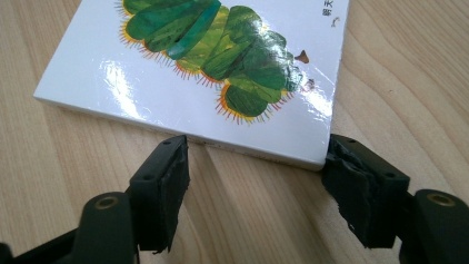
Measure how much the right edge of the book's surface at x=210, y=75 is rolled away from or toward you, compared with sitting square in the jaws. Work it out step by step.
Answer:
Normal (right, down, forward): (-0.08, -0.25, -0.96)
Line between the fingertips: (1.00, 0.01, 0.00)
Result: toward by 5 degrees
